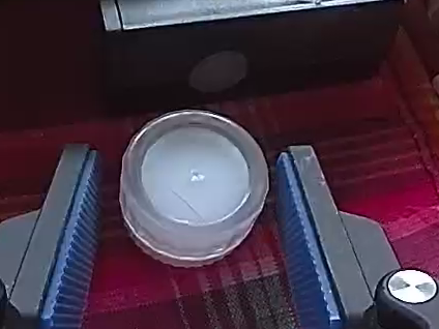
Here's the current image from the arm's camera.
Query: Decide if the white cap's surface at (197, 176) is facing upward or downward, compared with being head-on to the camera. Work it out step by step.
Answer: Normal (right, down, forward): (0.16, -0.33, -0.93)
Result: up
